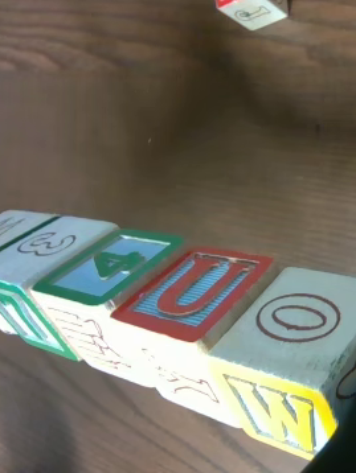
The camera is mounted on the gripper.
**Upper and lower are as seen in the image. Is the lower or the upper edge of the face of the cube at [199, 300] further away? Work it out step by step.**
Normal (right, down, forward): (-0.36, -0.83, -0.42)
Result: Upper

